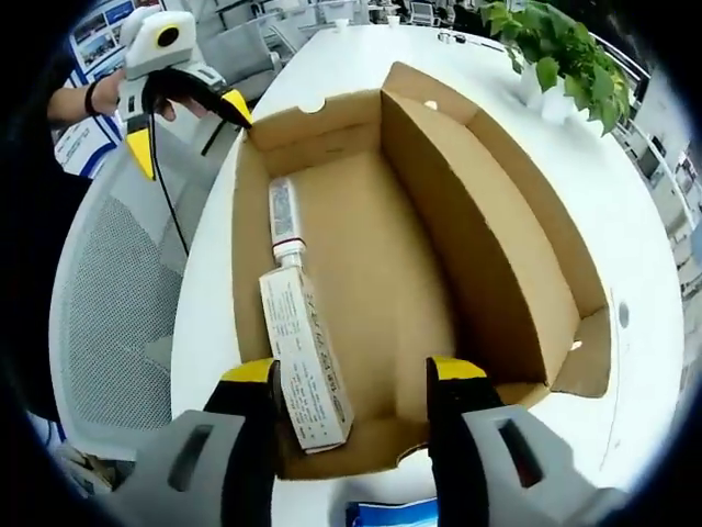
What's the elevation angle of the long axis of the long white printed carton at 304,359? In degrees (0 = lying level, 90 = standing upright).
0°

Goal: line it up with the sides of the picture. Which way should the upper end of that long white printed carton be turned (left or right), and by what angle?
turn it right by 16°

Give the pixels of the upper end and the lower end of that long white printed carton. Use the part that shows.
281,267 and 334,447

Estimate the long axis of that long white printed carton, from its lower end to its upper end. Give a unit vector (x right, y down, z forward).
[-0.31, -0.86, 0.41]

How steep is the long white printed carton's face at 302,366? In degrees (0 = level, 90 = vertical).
5°

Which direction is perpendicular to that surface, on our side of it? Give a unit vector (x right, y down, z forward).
[-0.03, -0.43, -0.90]

